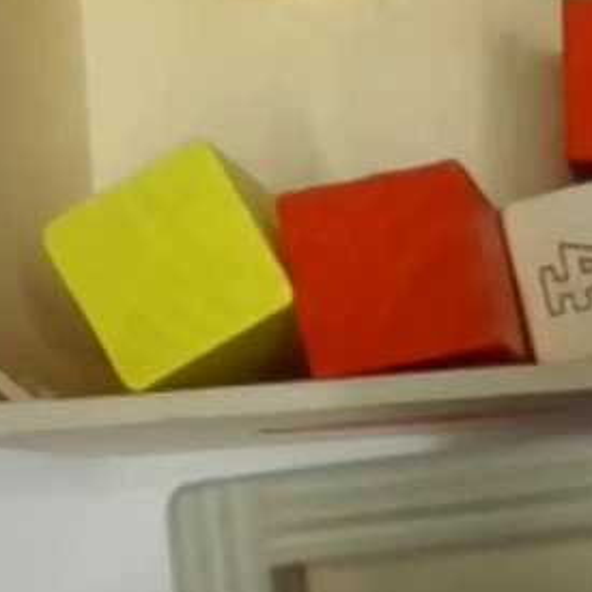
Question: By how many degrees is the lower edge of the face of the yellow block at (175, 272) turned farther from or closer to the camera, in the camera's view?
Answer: Closer to the camera by 8°

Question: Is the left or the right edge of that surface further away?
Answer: The left edge

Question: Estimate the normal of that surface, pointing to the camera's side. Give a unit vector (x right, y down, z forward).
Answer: x=-0.30, y=-0.12, z=-0.95

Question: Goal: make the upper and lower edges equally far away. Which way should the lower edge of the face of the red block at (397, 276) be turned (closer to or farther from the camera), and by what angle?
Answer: Turn it farther from the camera by 8°

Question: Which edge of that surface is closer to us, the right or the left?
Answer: The right edge

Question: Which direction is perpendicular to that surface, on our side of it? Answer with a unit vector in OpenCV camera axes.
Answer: x=-0.28, y=-0.12, z=-0.95

